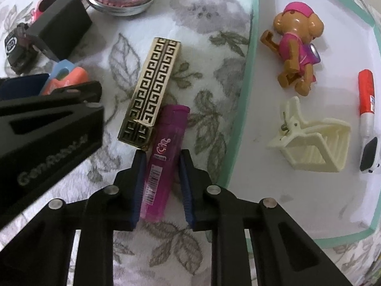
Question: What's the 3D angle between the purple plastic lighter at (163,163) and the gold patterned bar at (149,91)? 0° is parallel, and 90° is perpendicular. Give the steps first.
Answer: Ends: upper (176,103); lower (149,221)
Axis, lower to upper (right, down, forward): (0.19, -0.98, 0.07)
Other ends: upper (166,37); lower (133,146)
Other axis, lower to upper: (0.25, -0.97, 0.03)
Result: 4 degrees

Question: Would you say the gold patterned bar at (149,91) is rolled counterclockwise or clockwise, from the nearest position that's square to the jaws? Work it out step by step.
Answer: Ends: upper (166,37); lower (133,146)
Axis, lower to upper (right, down, forward): (0.25, -0.97, 0.03)
Fingers: (-0.16, -0.44, 0.88)
Result: clockwise

